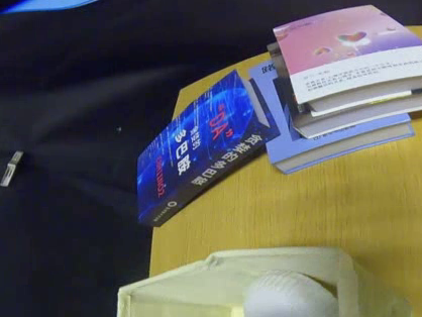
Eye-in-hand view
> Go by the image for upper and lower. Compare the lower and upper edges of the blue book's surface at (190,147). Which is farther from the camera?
upper
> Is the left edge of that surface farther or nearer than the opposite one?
farther
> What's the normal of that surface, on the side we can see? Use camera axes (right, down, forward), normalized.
[-0.77, -0.35, -0.54]
